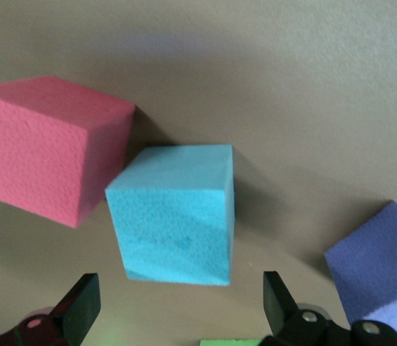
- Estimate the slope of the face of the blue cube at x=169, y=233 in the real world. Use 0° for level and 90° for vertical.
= 1°.
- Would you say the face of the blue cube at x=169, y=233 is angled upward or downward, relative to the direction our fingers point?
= Down.
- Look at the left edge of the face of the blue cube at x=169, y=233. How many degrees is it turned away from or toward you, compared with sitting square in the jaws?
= 10° away.
